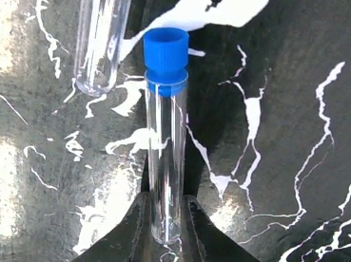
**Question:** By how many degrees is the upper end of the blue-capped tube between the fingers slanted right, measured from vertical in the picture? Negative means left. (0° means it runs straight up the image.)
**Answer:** 1

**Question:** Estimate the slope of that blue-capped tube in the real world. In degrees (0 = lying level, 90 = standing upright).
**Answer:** 5 deg.

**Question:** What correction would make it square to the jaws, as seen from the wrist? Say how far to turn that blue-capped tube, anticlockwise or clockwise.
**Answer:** Turn it anticlockwise by 2 deg.

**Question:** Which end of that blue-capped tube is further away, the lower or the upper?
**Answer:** The lower end.

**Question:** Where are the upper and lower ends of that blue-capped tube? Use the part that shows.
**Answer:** <168, 28> and <164, 243>

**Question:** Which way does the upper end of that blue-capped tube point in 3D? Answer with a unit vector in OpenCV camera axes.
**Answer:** (0.03, -0.77, -0.64)

